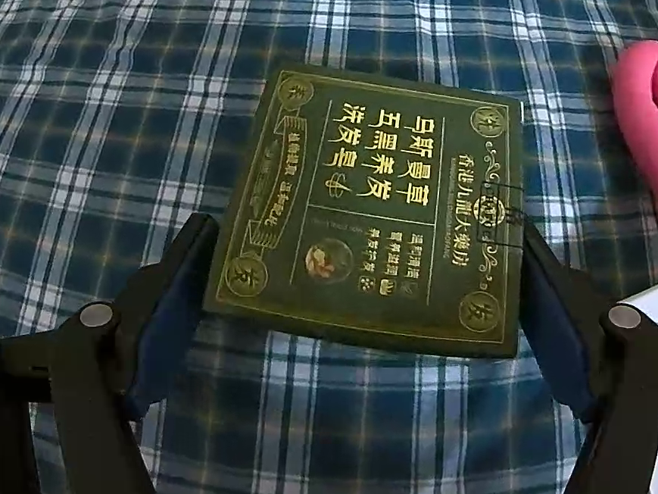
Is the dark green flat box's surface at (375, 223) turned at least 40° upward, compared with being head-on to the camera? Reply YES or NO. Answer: NO
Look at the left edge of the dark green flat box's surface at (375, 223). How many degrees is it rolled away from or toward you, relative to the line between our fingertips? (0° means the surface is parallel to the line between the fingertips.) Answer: 2° toward
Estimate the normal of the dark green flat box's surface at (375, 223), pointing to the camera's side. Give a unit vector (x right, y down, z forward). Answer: x=-0.01, y=-0.29, z=-0.96
